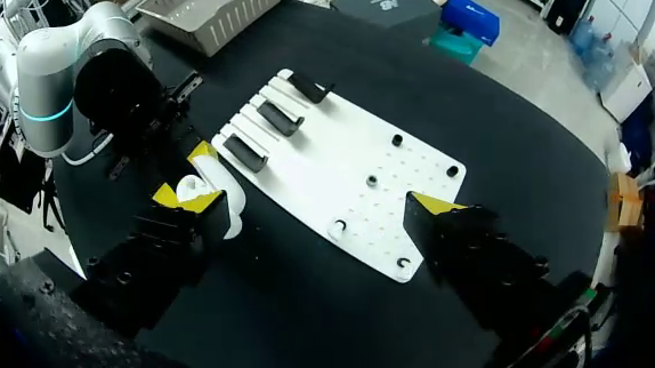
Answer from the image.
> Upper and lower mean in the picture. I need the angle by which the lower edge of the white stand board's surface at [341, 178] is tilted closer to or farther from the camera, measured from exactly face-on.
17 degrees closer to the camera
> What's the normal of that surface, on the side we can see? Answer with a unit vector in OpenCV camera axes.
[-0.05, -0.27, -0.96]
